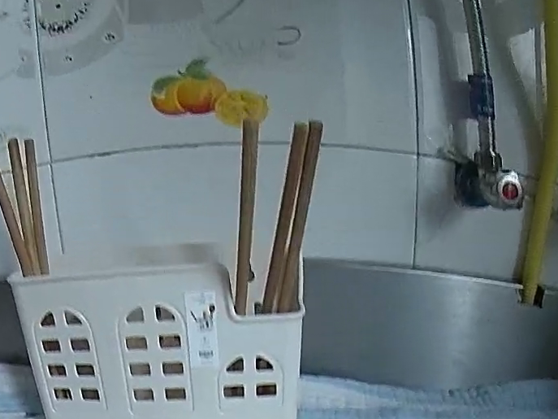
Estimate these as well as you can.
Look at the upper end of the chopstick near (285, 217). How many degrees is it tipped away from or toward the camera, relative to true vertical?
27 deg toward the camera
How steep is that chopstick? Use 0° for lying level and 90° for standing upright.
62 deg
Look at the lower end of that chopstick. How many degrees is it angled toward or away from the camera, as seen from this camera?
35 deg away from the camera
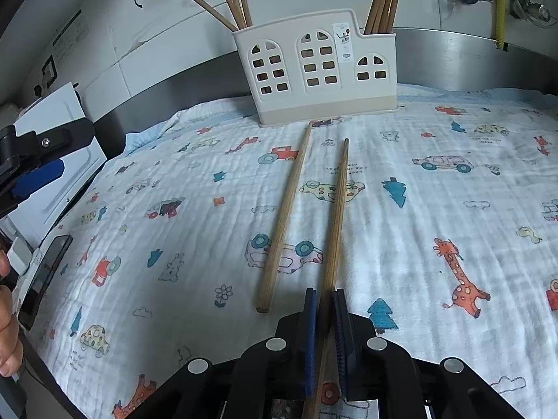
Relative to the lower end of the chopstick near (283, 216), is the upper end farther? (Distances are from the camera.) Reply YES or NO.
YES
